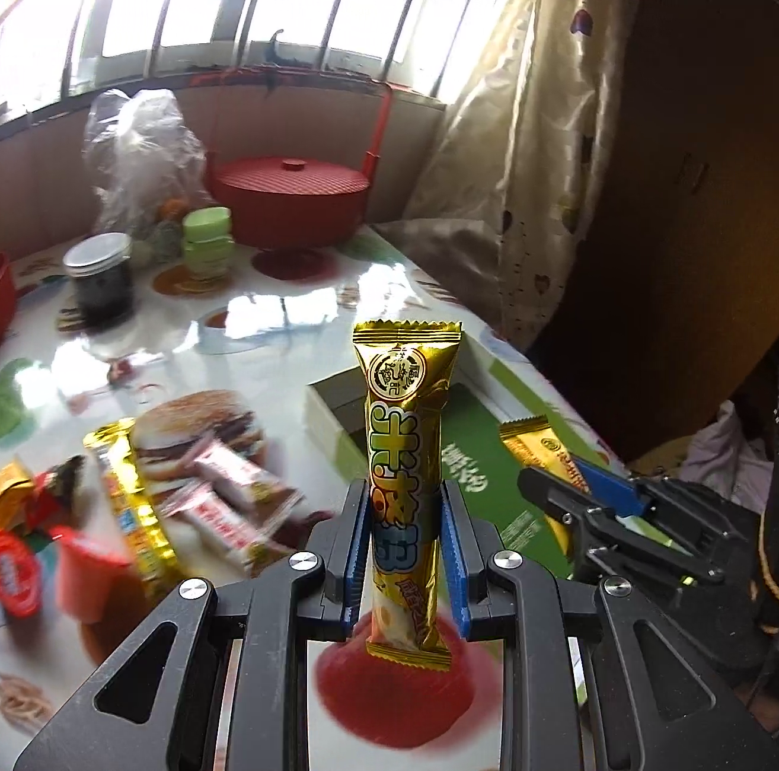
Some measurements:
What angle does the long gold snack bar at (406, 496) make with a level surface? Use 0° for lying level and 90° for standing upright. 44°
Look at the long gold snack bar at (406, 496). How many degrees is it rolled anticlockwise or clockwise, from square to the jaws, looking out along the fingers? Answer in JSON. {"direction": "clockwise", "degrees": 1}
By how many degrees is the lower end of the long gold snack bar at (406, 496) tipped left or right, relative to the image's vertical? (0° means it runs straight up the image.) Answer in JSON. {"direction": "left", "degrees": 2}
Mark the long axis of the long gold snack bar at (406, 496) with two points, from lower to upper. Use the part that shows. (400, 670) and (410, 321)
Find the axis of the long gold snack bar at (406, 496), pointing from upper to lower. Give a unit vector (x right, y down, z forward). x=-0.02, y=1.00, z=0.02
